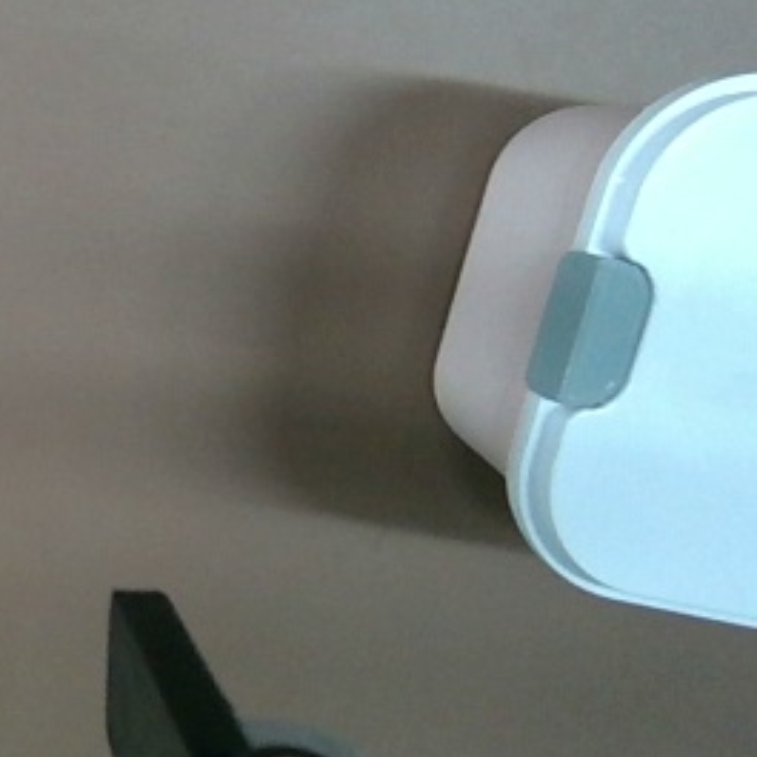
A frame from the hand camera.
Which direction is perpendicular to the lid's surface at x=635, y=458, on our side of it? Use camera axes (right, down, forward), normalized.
x=0.38, y=0.31, z=-0.87
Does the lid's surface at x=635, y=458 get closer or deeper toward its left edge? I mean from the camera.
closer
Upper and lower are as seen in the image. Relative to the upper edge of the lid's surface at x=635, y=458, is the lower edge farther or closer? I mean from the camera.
farther
